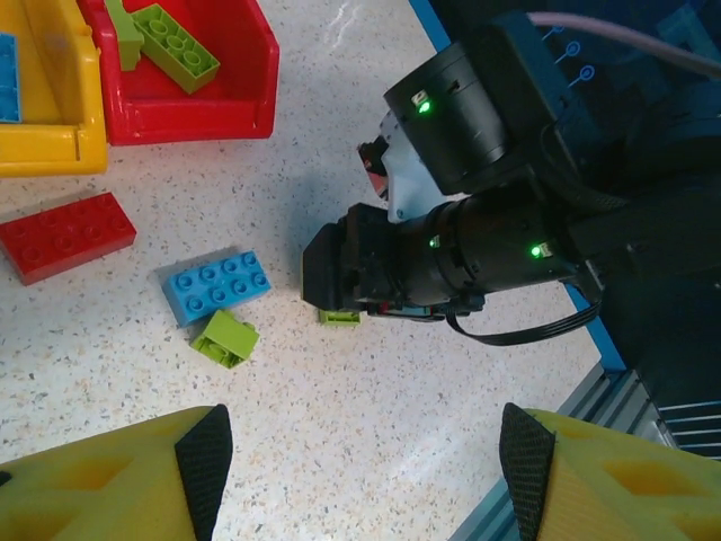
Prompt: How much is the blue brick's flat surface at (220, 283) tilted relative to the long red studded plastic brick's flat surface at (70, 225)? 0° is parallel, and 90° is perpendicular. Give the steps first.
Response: Normal (right, down, forward): [0.52, -0.39, -0.76]
Other normal: [0.55, -0.34, -0.76]
Result: 4°

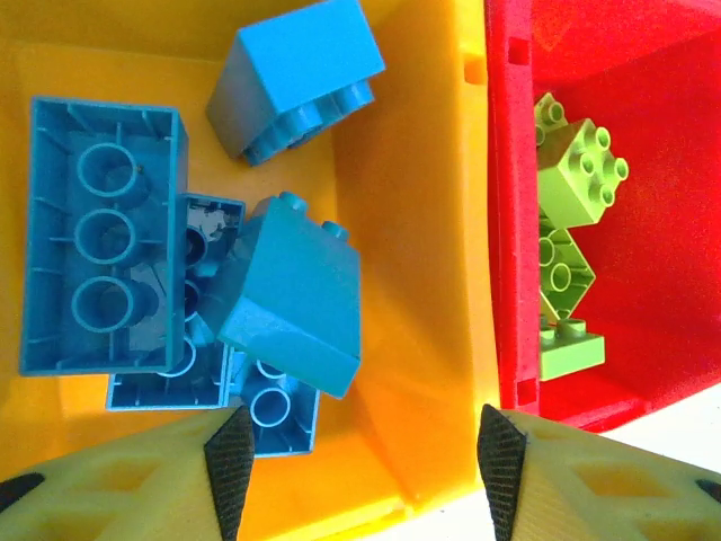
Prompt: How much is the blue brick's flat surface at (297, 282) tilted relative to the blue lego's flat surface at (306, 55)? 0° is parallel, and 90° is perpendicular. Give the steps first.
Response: Normal (right, down, forward): [0.60, -0.62, -0.51]
Other normal: [0.39, 0.07, -0.92]
Result: 49°

